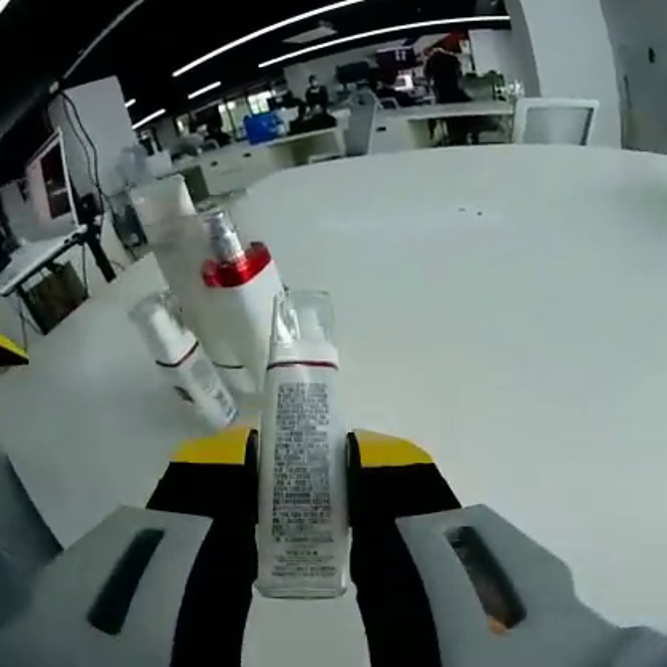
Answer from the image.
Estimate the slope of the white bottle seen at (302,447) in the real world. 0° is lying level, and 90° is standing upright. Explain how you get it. Ends: lower (301,598); upper (303,291)
Axis, upper to lower (right, down, forward): [0.06, 0.73, -0.68]
Up: [-0.22, -0.76, -0.61]
Result: 8°
